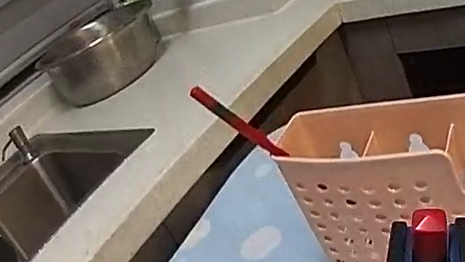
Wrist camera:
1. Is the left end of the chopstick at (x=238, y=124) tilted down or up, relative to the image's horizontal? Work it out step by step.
Ends: left (x=191, y=89); right (x=286, y=158)
Result: up
